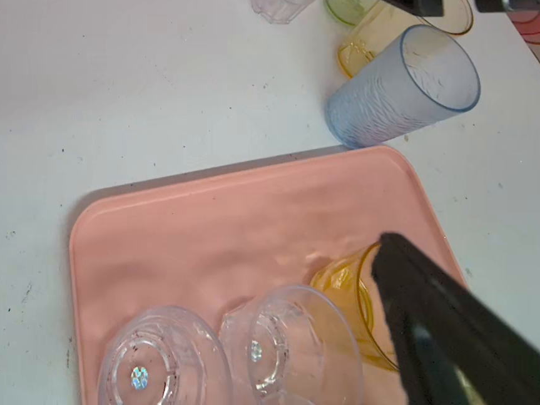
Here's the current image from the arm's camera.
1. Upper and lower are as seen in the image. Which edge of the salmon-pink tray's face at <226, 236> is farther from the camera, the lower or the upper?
Upper.
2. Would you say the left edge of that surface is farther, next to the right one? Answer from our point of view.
No.
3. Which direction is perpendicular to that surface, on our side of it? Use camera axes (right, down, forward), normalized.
(0.44, -0.22, -0.87)
